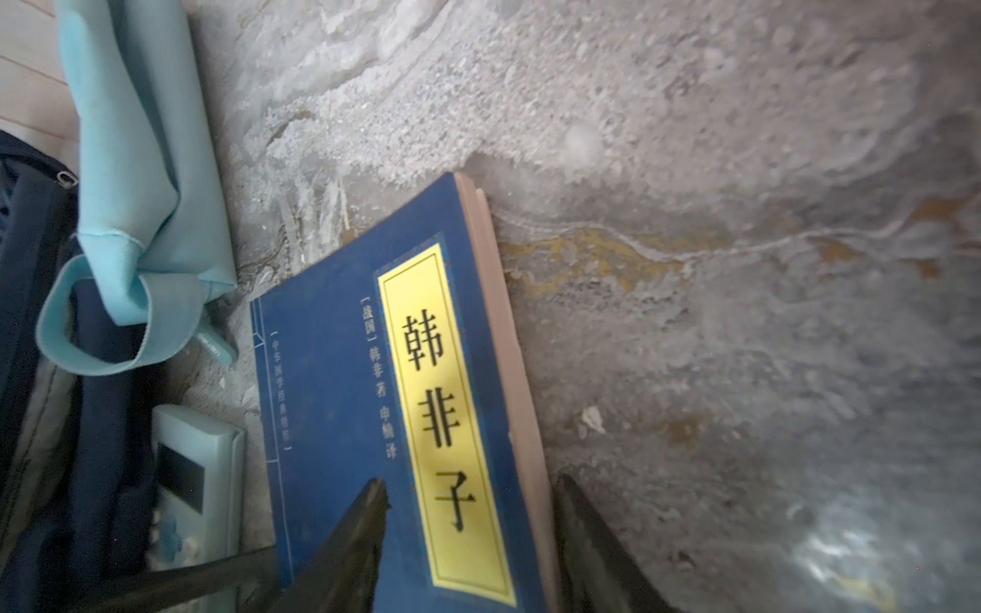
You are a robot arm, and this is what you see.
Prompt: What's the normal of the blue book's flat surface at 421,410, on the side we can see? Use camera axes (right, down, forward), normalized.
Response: (-0.51, -0.01, -0.86)

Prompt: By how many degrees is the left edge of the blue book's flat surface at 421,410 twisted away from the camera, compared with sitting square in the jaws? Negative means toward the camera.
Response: 35

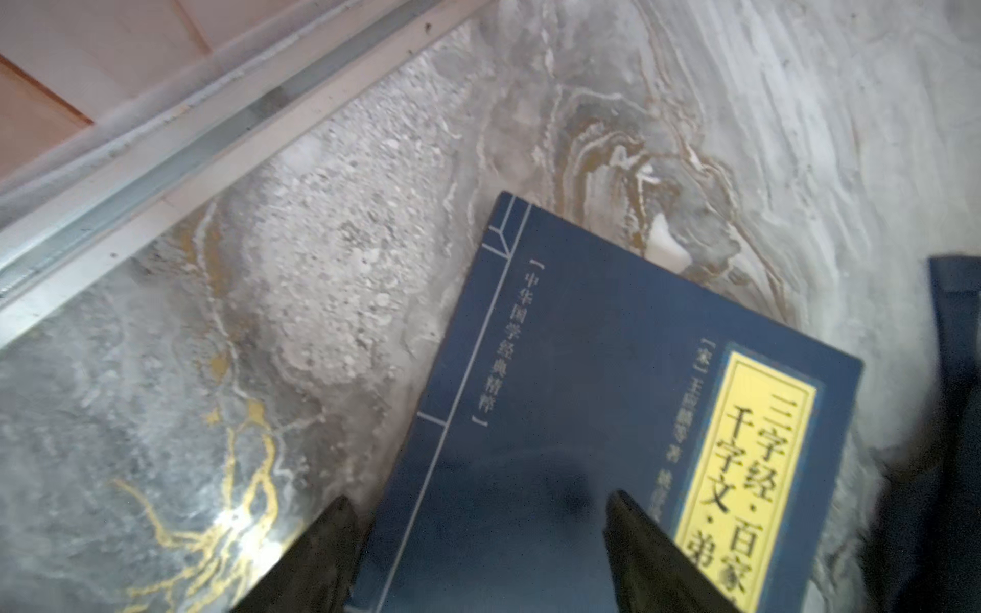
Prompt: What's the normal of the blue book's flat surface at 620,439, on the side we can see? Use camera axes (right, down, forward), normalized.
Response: (0.13, -0.13, -0.98)

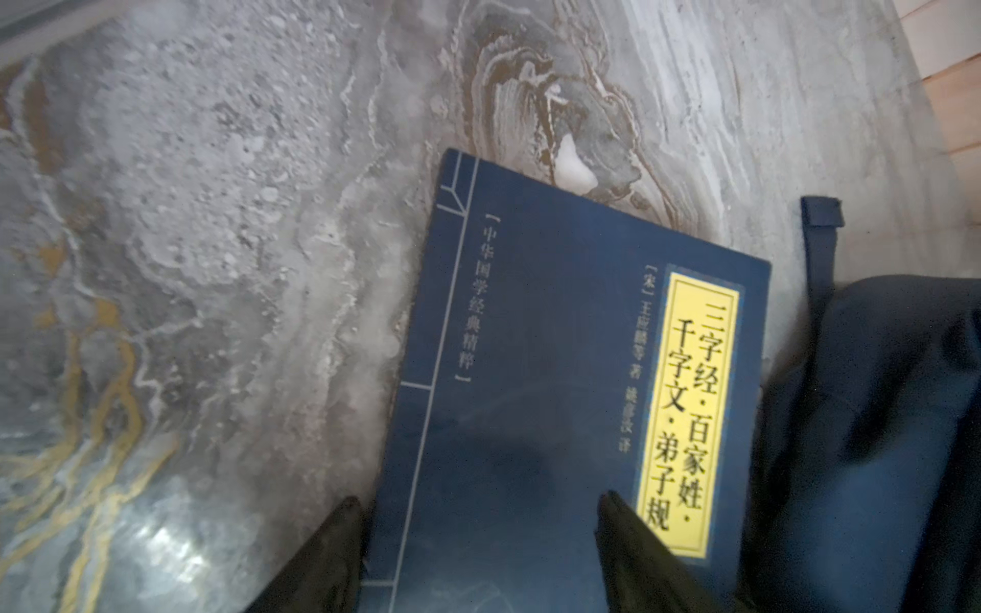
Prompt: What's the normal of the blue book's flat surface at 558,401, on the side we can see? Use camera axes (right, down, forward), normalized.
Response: (0.31, -0.07, -0.95)

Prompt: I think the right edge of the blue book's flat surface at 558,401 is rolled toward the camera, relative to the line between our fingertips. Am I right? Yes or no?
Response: No.

